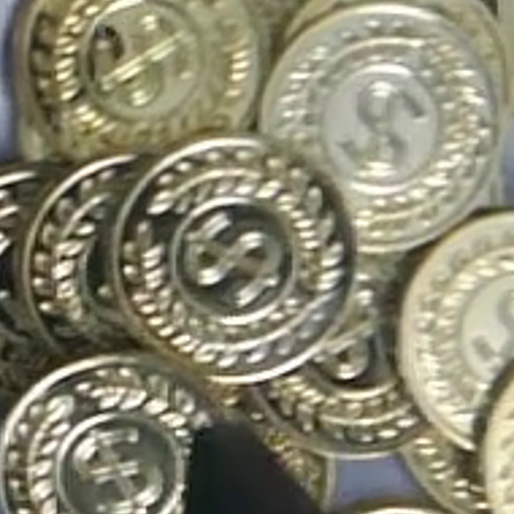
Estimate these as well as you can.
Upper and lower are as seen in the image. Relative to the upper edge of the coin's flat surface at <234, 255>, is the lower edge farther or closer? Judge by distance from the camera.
Farther

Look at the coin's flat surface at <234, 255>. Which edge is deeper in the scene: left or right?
The right edge

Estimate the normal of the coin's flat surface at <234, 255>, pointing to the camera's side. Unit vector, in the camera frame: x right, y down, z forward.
(0.17, 0.20, -0.96)

